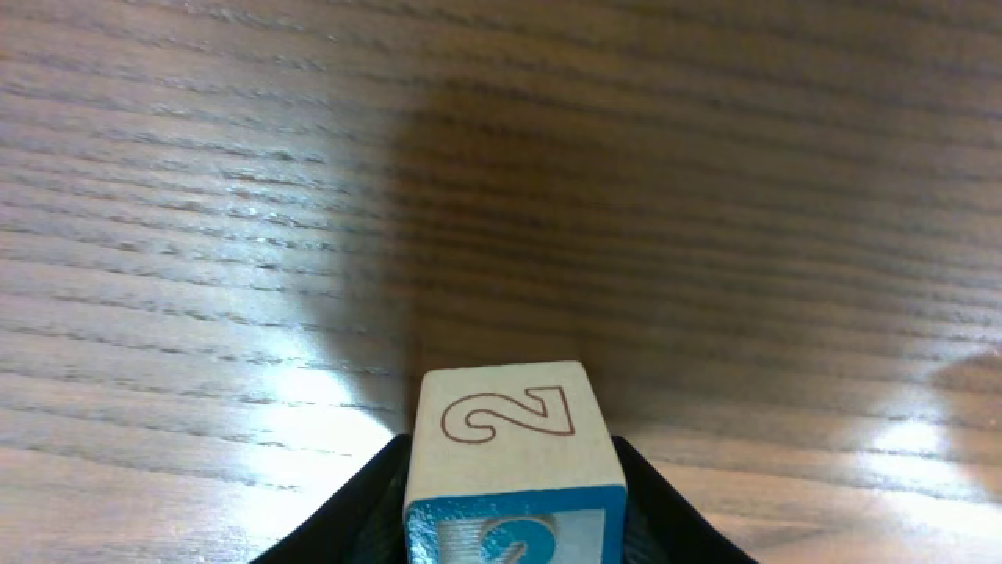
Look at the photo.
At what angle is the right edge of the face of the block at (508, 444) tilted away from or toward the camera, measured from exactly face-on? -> toward the camera by 2°
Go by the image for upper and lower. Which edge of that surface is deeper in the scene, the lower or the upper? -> the upper edge
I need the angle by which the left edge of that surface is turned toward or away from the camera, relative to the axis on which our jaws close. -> away from the camera by 2°
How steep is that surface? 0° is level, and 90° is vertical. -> 79°
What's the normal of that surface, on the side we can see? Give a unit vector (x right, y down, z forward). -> x=-0.03, y=-0.83, z=-0.56
